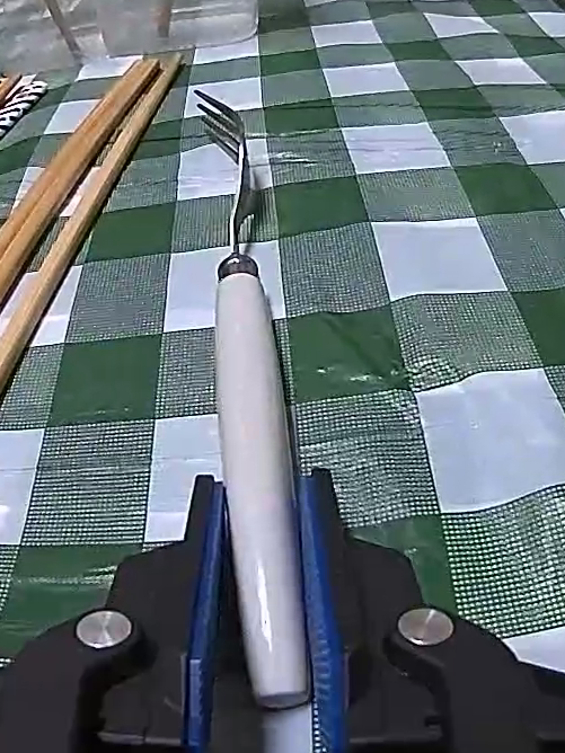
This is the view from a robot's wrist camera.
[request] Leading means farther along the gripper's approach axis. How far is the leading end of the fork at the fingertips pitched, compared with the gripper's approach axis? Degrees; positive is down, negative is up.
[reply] -25
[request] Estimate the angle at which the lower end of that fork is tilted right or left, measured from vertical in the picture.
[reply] 3 degrees right.
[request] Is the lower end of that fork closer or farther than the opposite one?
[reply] Closer.
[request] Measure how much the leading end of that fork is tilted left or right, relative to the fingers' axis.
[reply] 3 degrees left.
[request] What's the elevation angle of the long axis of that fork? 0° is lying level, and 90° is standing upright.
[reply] 4 degrees.
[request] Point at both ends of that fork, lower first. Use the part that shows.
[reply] (272, 710) and (235, 93)
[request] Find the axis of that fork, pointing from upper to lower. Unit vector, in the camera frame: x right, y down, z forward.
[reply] x=0.07, y=0.69, z=-0.72
